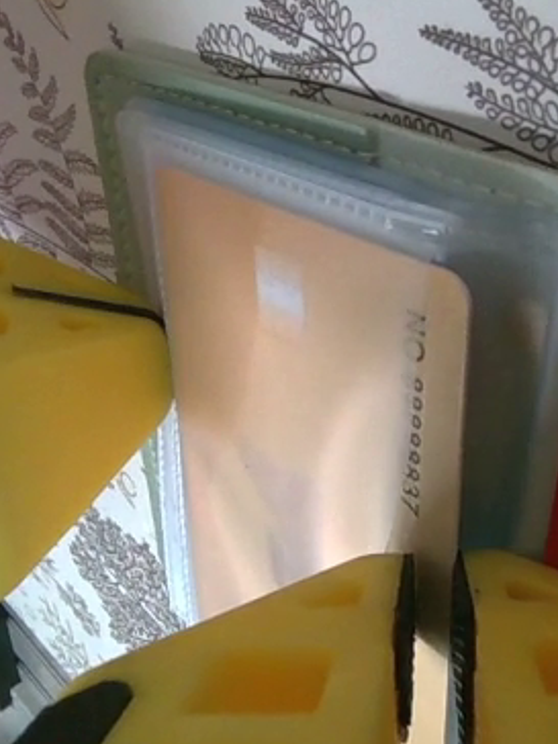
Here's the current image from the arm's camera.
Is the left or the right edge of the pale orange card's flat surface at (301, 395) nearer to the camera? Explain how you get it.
Normal (right, down, forward): [-0.77, 0.36, -0.52]
Result: The right edge.
